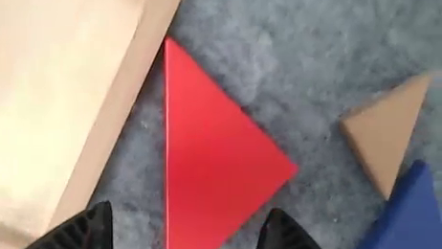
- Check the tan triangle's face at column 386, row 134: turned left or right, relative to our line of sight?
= right
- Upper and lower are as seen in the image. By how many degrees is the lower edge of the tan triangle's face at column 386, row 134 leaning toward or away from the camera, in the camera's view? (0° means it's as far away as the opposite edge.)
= 6° away from the camera
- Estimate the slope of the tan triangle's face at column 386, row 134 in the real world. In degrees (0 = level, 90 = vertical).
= 4°
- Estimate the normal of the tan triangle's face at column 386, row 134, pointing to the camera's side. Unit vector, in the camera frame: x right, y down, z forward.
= (0.13, 0.07, -0.99)
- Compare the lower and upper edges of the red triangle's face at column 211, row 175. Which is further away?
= the lower edge
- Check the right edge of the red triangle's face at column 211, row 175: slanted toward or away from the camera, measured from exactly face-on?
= away from the camera
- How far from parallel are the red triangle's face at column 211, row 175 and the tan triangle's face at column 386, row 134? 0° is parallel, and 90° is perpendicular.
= 4°
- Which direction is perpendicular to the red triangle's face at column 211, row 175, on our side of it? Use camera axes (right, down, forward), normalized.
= (0.19, 0.09, -0.98)
